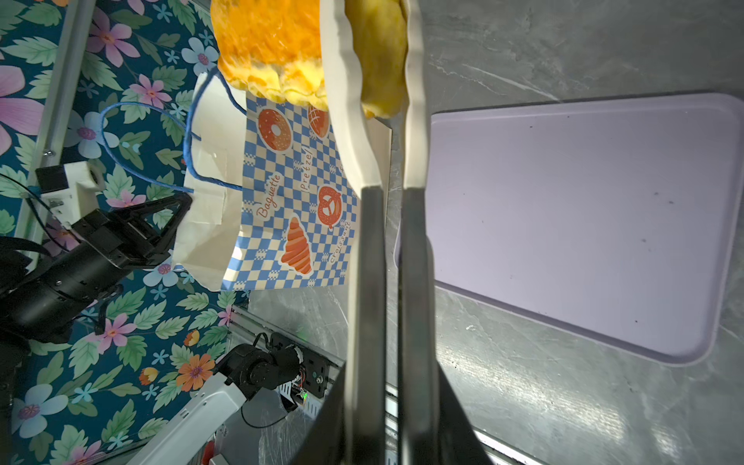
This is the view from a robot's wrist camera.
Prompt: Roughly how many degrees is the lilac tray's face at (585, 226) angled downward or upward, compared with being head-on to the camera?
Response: Upward by 8 degrees.

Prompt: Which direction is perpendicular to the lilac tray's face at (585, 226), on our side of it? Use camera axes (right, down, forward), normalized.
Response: x=-0.61, y=-0.11, z=-0.79

